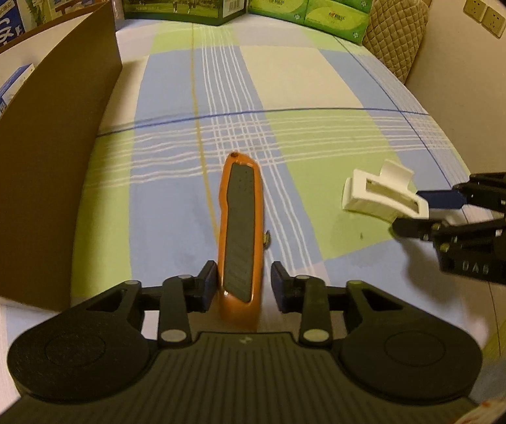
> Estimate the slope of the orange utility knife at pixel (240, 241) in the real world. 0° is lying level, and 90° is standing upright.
2 degrees
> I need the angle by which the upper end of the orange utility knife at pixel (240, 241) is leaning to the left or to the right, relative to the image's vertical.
2 degrees right
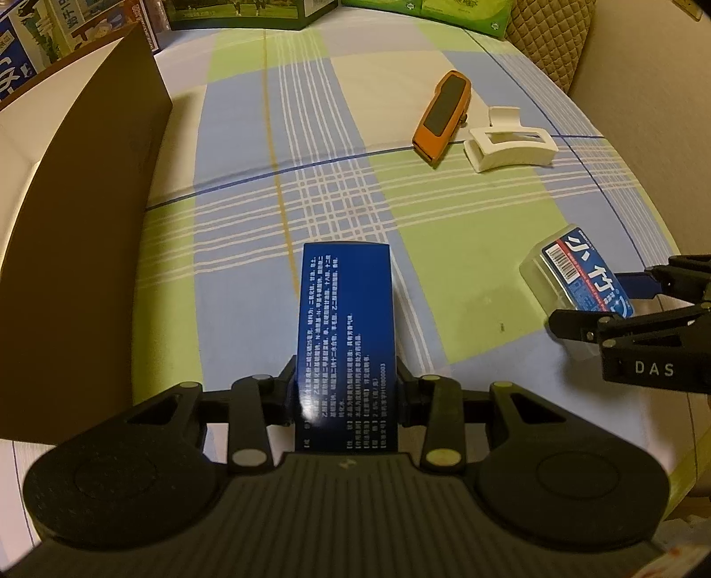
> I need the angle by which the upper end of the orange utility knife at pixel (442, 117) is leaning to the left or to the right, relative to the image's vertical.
24 degrees right
